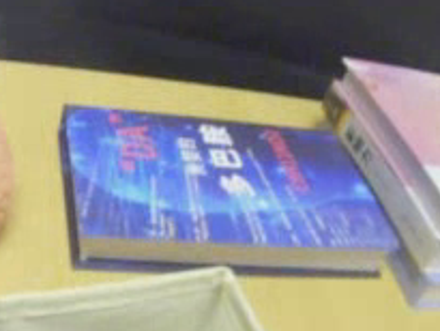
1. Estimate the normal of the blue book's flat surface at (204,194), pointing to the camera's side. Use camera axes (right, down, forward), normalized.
(0.32, -0.75, -0.57)
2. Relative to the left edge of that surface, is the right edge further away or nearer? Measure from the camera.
Further away
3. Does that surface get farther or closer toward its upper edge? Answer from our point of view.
Farther
